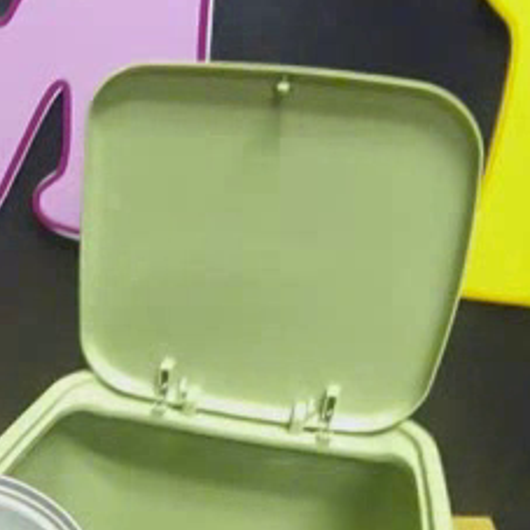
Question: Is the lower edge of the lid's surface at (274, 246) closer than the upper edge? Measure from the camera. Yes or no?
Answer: No.

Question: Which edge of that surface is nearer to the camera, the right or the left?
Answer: The right edge.

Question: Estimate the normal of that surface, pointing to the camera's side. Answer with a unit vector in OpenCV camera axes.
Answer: x=-0.18, y=0.32, z=-0.93

